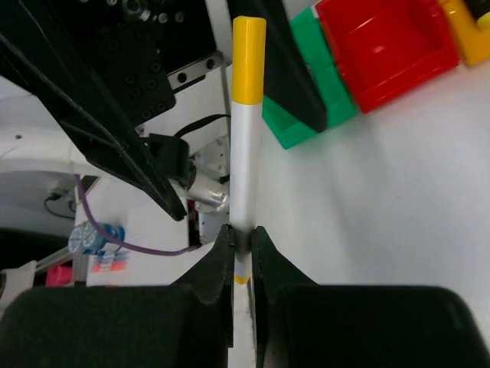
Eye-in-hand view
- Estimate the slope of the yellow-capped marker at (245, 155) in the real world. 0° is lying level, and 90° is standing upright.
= 33°
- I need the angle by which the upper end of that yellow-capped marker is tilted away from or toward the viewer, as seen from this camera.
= 22° toward
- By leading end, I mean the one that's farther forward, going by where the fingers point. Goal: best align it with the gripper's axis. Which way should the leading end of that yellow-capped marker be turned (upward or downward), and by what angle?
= turn it 66° down
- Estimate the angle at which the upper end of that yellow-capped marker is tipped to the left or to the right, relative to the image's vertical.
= 2° right
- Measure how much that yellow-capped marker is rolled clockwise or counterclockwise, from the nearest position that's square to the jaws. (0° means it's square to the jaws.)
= 3° CW
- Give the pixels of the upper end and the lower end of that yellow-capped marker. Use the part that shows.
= (250, 17) and (240, 283)
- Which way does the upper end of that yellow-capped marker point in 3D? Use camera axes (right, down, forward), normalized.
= [0.03, -0.91, -0.41]
